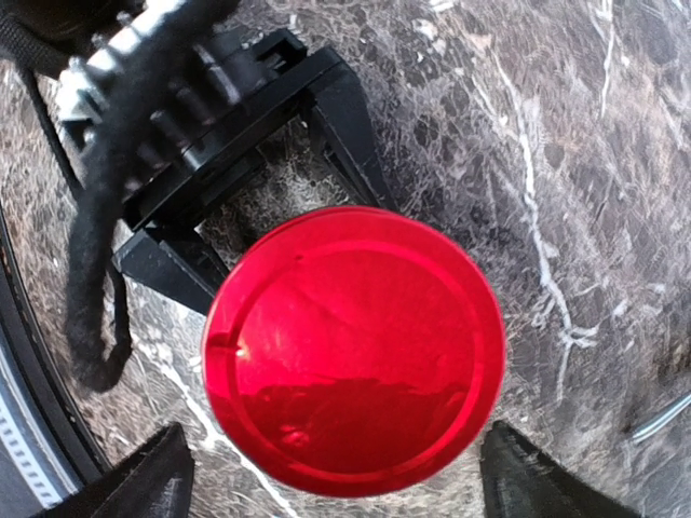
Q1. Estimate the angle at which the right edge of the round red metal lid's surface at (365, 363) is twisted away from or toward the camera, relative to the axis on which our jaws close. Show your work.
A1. Normal (right, down, forward): [0.04, 0.03, -1.00]
Line between the fingertips: [1.00, -0.01, 0.02]
Result: 1 degree away from the camera

